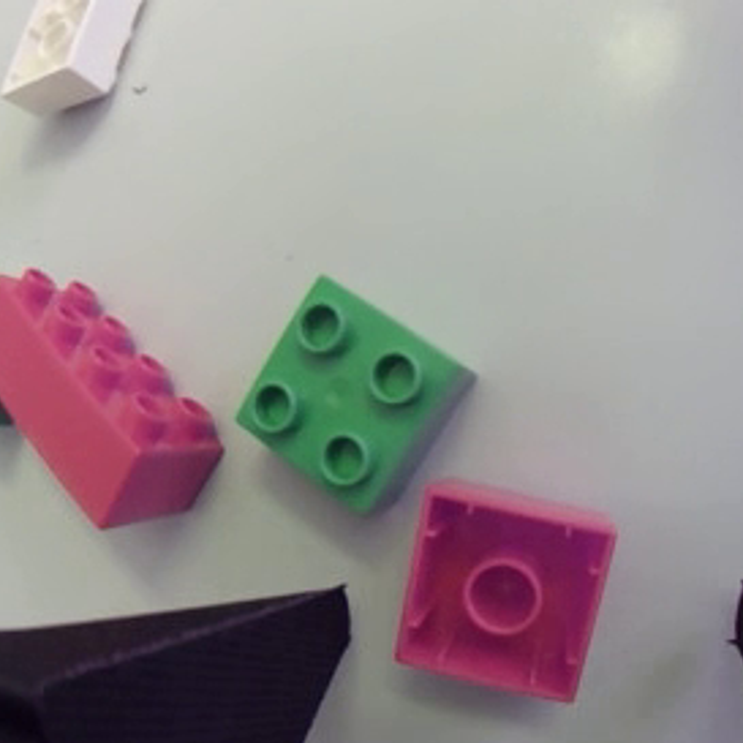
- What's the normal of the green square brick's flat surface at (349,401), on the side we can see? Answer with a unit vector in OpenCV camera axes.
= (-0.31, -0.10, -0.94)
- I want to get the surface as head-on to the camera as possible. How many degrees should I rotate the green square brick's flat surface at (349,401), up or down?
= Turn it 3 degrees down
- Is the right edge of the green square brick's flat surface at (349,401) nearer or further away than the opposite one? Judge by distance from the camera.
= Nearer
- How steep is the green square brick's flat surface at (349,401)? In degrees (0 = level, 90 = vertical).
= 1 degree
